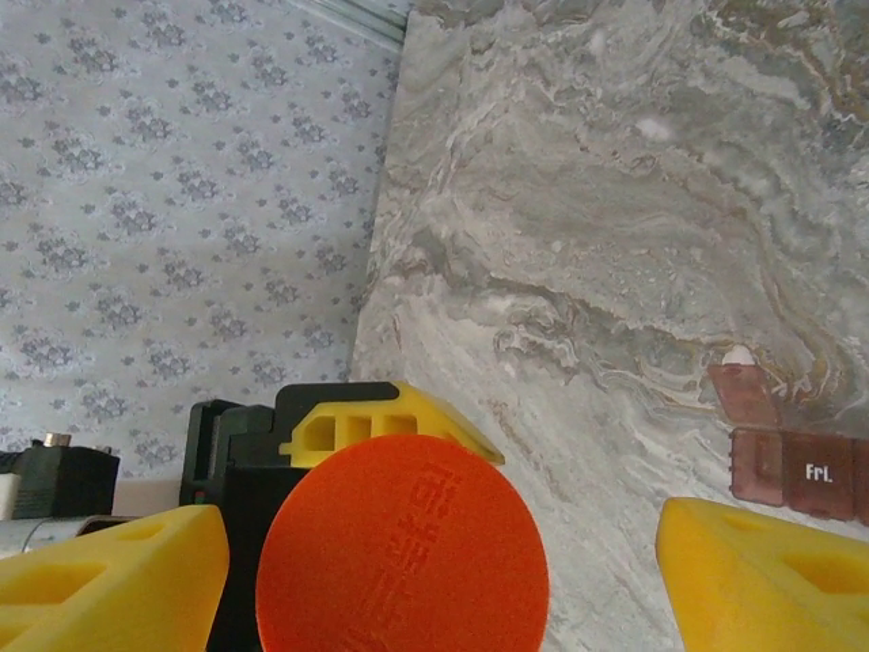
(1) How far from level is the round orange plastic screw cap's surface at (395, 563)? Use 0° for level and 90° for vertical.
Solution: 55 deg
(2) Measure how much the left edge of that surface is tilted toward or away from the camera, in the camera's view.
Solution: 5 deg away from the camera
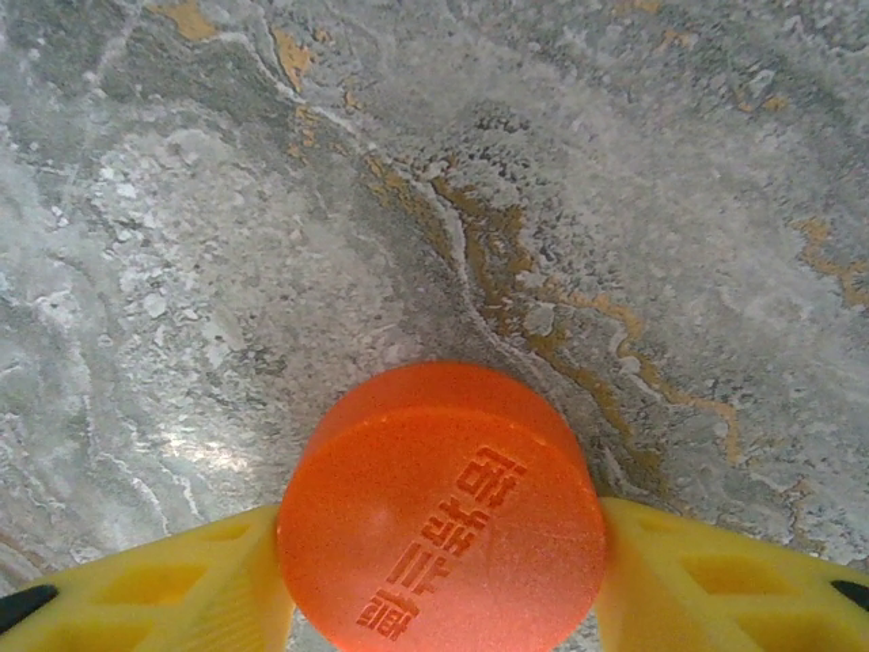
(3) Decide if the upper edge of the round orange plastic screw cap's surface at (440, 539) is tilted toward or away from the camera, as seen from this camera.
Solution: Toward the camera
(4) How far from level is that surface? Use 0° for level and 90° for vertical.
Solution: 1 deg
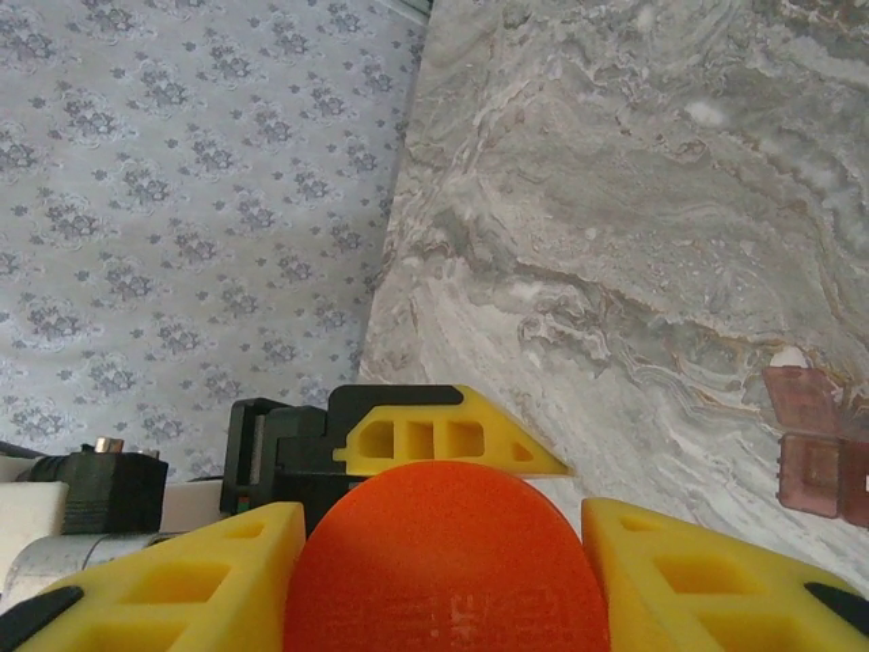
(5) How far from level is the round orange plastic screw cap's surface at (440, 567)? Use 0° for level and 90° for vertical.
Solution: 49 deg
